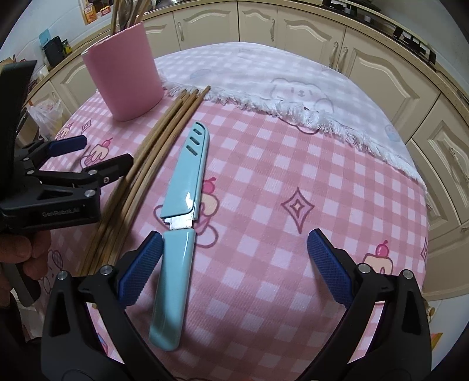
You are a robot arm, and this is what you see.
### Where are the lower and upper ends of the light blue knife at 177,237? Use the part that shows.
169,351 and 201,122

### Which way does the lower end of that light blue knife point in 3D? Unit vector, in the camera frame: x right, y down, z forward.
x=-0.05, y=0.89, z=-0.45

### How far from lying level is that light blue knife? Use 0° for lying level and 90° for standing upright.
2 degrees

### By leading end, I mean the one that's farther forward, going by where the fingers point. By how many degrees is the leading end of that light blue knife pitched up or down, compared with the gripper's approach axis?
45 degrees up

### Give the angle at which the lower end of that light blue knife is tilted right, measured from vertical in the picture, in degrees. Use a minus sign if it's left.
-8

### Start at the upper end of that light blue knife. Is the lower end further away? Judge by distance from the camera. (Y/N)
N

